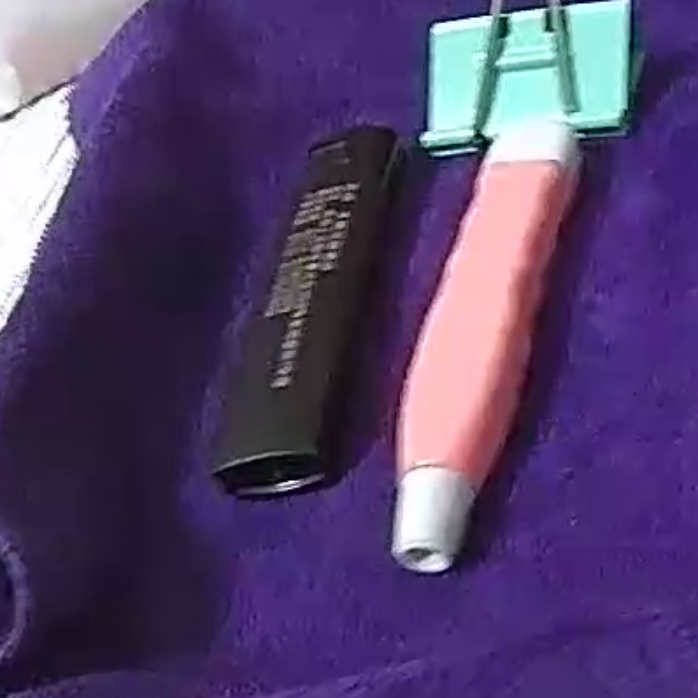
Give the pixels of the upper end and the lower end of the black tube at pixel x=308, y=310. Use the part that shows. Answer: x=374, y=124 and x=259, y=502
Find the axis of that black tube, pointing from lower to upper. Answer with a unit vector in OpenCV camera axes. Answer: x=0.18, y=-0.75, z=0.64
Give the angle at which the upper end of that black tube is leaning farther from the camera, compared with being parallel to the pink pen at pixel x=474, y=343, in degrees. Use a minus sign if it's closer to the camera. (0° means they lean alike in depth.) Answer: 5
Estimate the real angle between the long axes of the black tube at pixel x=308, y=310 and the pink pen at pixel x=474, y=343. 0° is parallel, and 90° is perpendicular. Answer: 6°
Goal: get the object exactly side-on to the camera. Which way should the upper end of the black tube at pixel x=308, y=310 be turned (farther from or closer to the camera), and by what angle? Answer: Turn it 43° closer to the camera
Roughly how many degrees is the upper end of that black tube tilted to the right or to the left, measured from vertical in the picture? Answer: 17° to the right
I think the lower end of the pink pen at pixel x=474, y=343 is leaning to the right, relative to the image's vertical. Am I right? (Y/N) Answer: N
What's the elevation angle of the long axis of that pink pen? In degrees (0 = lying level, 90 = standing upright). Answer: 1°
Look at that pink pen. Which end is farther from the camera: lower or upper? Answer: The upper end
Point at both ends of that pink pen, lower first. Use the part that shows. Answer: x=419, y=572 and x=548, y=119
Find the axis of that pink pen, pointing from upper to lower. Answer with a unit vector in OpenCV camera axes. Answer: x=-0.26, y=0.77, z=-0.58
